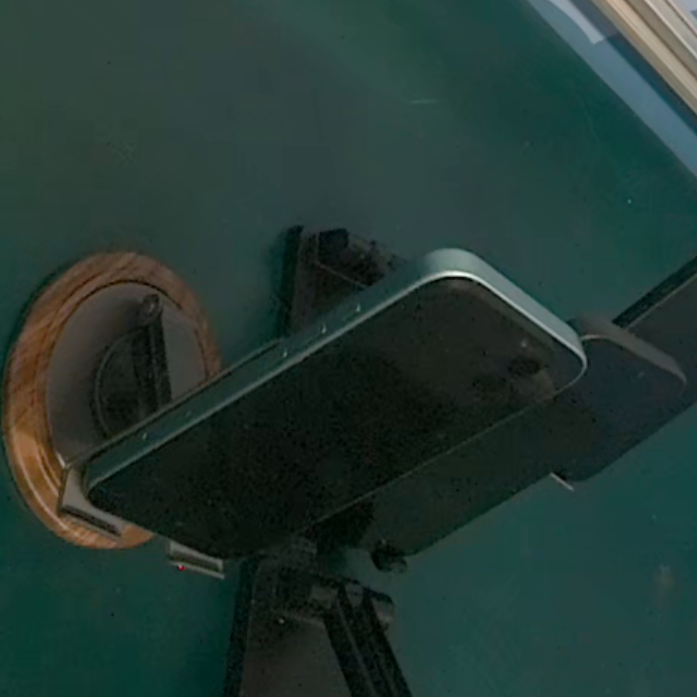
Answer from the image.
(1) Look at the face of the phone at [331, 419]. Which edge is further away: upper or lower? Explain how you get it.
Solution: Normal (right, down, forward): [0.08, 0.82, -0.57]
Result: lower
